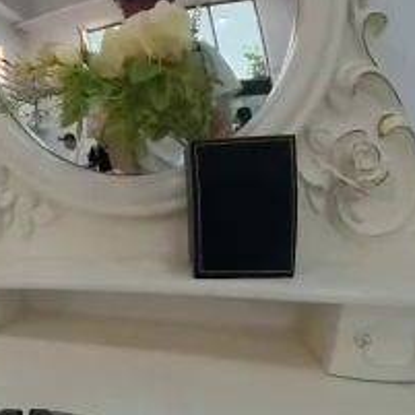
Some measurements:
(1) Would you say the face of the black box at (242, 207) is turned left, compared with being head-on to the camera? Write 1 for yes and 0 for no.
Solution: 0
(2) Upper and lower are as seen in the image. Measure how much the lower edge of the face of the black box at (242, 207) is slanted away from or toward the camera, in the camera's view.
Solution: away from the camera by 6 degrees
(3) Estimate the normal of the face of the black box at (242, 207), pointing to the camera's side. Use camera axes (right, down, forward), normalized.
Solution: x=0.11, y=0.10, z=-0.99
